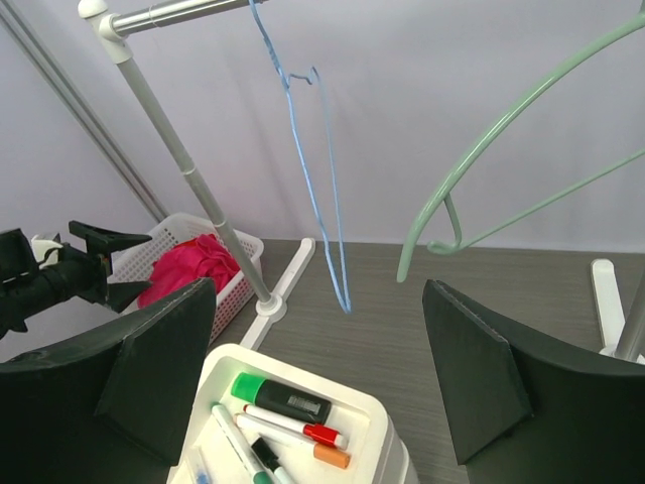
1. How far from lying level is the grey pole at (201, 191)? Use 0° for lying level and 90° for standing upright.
87 deg.
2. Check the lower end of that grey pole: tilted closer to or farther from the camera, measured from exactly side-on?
Farther from the camera.
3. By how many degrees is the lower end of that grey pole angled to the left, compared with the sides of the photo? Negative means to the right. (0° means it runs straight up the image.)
-31
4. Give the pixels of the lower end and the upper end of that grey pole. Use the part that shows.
(268, 301) and (124, 61)
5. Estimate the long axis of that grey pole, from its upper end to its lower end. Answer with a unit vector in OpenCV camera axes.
[0.25, 0.68, 0.69]
